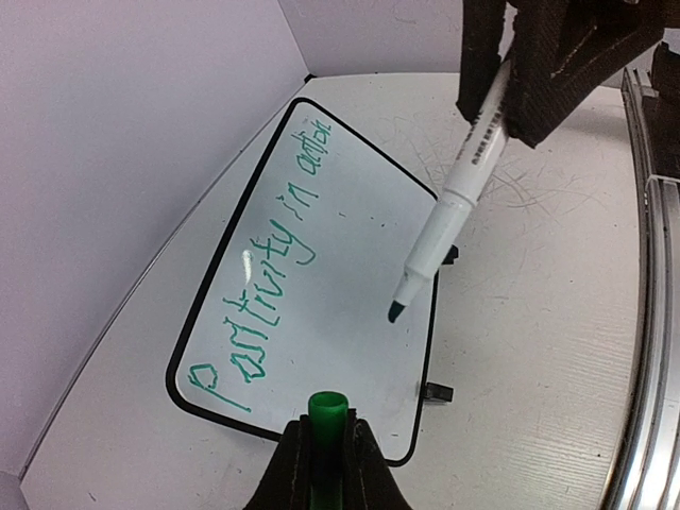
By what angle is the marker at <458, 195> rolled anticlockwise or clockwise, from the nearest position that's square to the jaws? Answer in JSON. {"direction": "clockwise", "degrees": 27}
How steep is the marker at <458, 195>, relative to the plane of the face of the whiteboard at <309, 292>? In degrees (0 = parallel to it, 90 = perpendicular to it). 41°
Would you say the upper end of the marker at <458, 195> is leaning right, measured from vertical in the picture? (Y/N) Y
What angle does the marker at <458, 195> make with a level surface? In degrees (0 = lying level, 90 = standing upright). 29°
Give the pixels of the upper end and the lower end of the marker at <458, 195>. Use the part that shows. <515, 63> and <392, 322>
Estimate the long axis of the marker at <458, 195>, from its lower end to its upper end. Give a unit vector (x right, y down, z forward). x=0.44, y=-0.88, z=-0.16
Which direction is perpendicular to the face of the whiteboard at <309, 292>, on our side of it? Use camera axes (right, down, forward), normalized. x=0.62, y=-0.31, z=-0.72
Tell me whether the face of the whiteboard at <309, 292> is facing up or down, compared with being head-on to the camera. up
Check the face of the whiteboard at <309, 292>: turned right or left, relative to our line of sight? right
